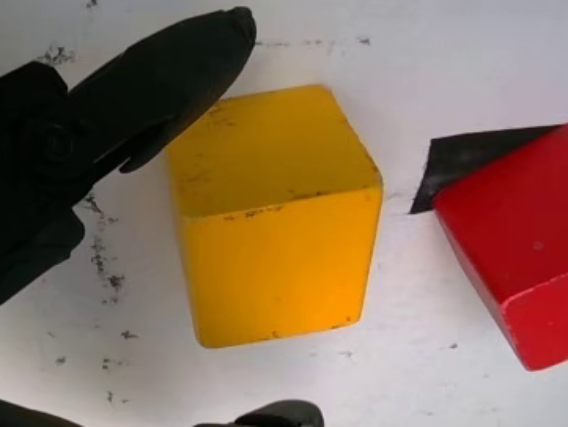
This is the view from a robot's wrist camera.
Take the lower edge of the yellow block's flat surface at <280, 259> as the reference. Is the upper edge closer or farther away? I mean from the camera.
closer

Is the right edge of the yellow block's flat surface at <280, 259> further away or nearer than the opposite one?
further away

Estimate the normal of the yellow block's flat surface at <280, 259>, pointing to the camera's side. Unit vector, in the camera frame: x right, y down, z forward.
[0.25, 0.63, -0.73]

